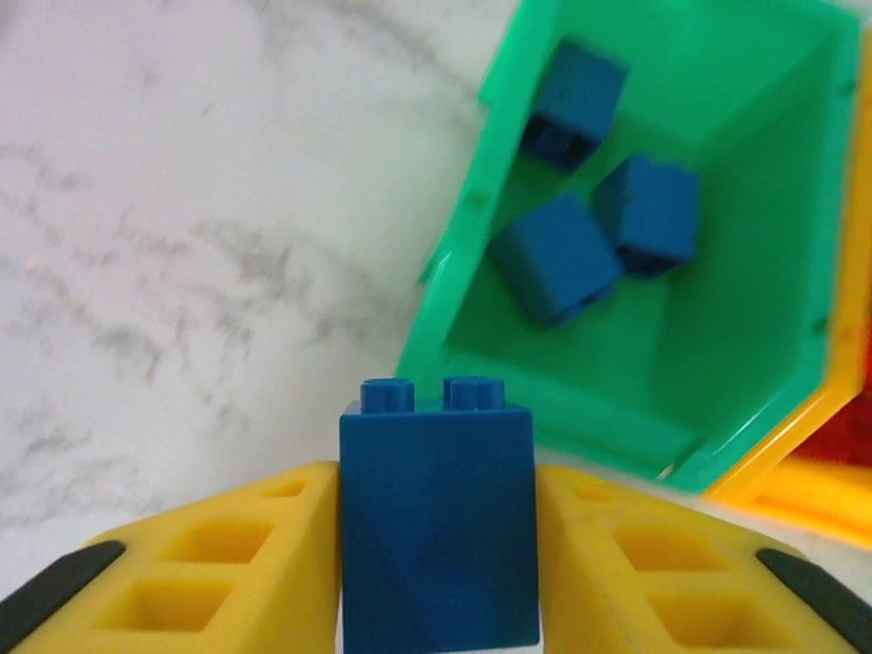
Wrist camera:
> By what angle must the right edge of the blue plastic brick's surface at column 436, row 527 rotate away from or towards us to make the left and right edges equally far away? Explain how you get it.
Normal (right, down, forward): [0.05, -0.06, -1.00]
Result: Turn it 3 degrees towards us.
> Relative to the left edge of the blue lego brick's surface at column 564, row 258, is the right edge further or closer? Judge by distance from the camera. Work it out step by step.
Normal (right, down, forward): [0.14, -0.16, -0.98]
Result: Further.
